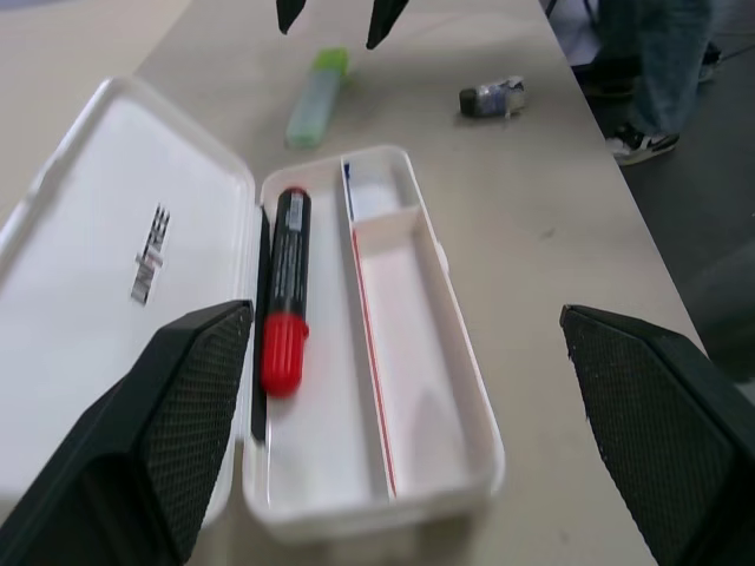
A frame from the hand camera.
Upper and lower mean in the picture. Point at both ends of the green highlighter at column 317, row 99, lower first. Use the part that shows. column 298, row 150 and column 337, row 45
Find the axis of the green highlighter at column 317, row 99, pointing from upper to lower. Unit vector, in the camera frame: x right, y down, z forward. [-0.12, 0.78, -0.61]
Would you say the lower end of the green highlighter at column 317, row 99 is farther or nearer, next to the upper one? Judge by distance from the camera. nearer
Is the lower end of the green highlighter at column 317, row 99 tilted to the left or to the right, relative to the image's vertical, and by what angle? 20 degrees to the left
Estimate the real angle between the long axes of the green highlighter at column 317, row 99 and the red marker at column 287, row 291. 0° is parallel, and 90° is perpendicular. 11 degrees
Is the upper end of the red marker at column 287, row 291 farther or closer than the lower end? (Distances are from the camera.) farther
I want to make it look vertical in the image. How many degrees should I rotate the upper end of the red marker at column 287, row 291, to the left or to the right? turn it 4 degrees to the left
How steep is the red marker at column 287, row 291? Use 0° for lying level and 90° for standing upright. 1 degree
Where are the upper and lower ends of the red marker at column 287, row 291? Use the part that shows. column 296, row 187 and column 279, row 396
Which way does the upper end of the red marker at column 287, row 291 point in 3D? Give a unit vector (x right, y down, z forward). [-0.06, -0.77, 0.64]
